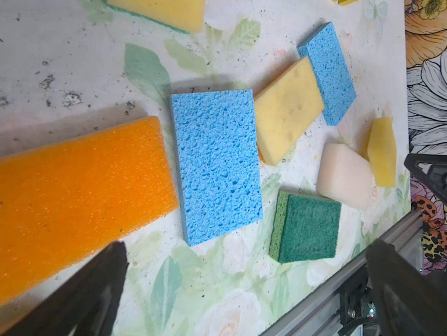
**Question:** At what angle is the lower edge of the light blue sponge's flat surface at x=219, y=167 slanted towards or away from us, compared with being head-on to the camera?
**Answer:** 12 degrees away

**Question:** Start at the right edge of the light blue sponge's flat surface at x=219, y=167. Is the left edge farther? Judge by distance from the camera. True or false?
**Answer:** false

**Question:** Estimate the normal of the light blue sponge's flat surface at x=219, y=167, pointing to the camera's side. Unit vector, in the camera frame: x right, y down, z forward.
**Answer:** [0.42, 0.19, -0.89]

